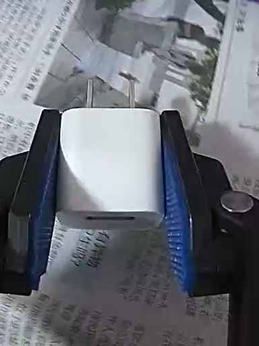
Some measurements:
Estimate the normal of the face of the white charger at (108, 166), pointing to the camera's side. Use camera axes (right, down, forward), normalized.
x=-0.02, y=-0.20, z=-0.98

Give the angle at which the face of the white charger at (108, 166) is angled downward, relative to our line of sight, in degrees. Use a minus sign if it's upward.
-13

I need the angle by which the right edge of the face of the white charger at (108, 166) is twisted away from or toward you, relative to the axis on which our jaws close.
4° toward

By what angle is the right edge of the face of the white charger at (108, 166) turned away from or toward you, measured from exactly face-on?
4° toward

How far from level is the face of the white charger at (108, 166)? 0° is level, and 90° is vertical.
5°

